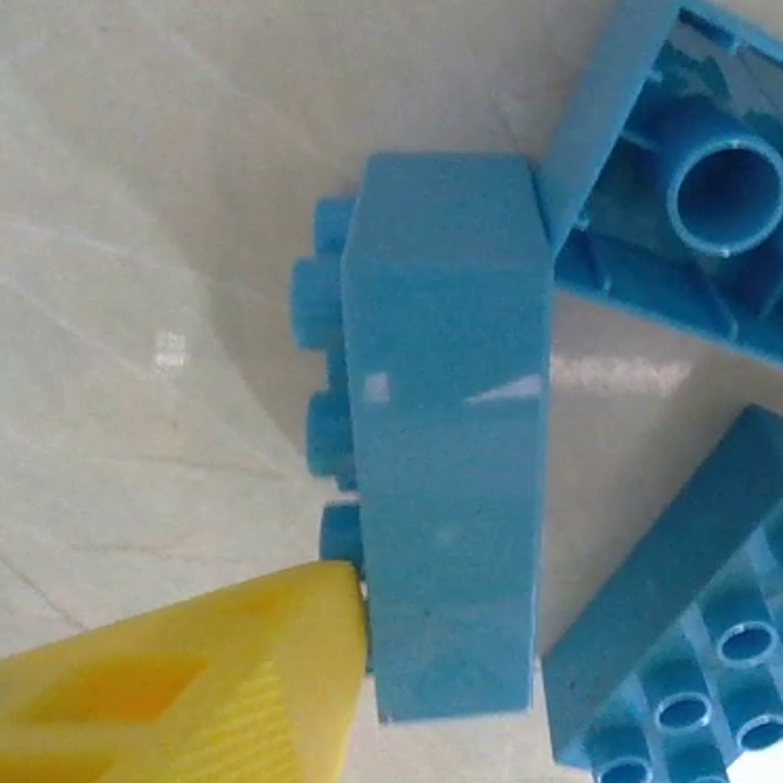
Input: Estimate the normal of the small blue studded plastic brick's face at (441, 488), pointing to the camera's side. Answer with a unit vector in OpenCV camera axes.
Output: x=-0.05, y=0.57, z=-0.82
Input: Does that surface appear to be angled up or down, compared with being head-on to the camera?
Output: Down
